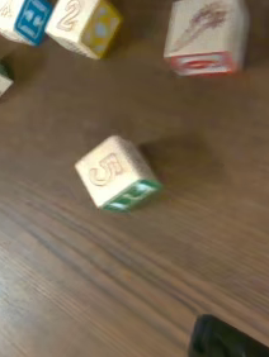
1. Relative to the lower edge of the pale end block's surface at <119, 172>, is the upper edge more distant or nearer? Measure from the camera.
more distant
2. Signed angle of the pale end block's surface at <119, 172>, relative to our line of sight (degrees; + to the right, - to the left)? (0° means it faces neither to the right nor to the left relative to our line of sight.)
-25
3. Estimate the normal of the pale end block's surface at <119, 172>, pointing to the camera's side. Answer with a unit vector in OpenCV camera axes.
[-0.38, -0.13, -0.91]
